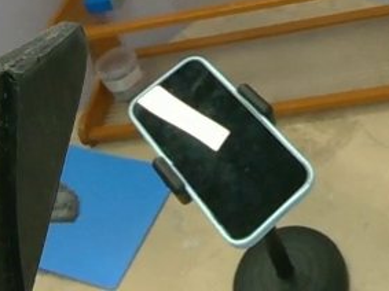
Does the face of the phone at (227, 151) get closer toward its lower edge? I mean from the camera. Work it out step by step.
Normal (right, down, forward): (-0.27, -0.42, -0.87)
Result: yes
